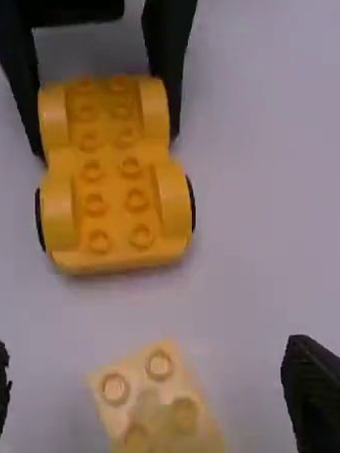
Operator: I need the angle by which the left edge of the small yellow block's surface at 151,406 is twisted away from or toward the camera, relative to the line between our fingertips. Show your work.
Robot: Normal (right, down, forward): (0.12, -0.45, -0.89)
Line between the fingertips: (1.00, -0.01, 0.05)
Result: 4° toward
